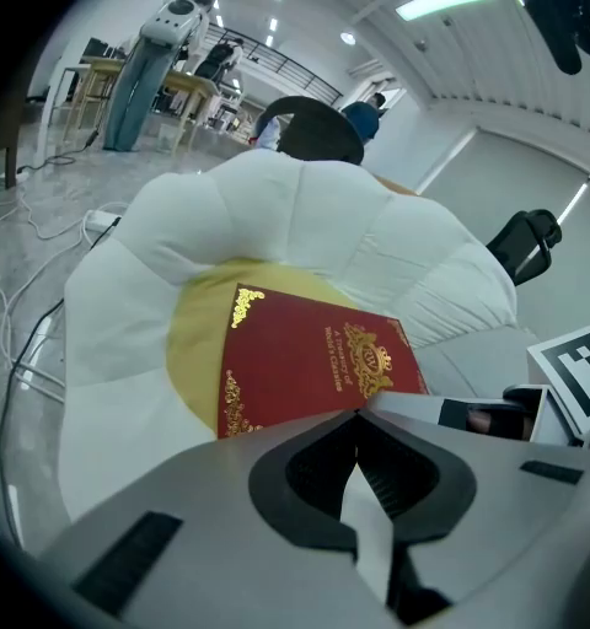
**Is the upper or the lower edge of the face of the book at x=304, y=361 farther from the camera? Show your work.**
Normal (right, down, forward): (0.32, -0.55, -0.77)
Result: upper

